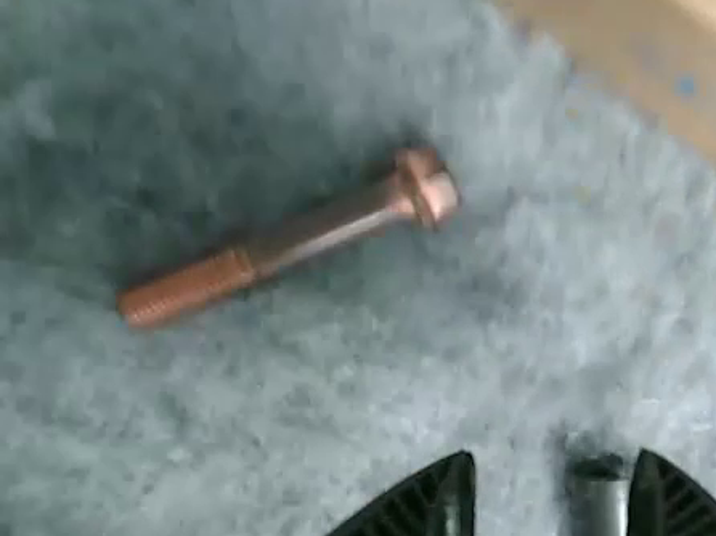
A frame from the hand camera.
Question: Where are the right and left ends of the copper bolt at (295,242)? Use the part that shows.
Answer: (449,173) and (123,319)

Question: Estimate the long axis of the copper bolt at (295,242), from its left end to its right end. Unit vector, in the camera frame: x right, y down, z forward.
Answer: (0.89, -0.42, -0.16)

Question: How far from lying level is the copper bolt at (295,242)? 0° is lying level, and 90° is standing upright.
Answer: 4°

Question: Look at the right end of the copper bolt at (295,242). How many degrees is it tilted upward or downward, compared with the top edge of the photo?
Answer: 24° upward

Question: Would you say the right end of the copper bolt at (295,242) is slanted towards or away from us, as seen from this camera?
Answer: Towards us

